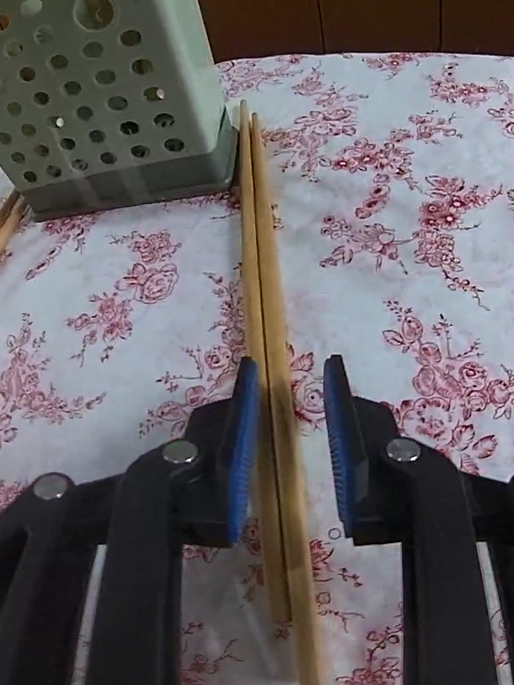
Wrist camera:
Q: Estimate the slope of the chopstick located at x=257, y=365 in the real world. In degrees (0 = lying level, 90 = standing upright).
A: 1 degree.
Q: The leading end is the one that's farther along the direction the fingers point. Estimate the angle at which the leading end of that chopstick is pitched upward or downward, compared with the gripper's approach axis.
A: 36 degrees up.
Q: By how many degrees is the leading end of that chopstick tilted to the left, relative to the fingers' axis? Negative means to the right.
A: 8
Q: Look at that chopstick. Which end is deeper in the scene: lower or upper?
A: Upper.
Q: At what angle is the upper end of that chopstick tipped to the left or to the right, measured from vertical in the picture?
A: 4 degrees left.
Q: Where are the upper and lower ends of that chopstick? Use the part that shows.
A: x=243, y=101 and x=282, y=622
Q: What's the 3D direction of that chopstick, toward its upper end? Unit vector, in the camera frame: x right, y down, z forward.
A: (-0.06, -0.87, 0.49)
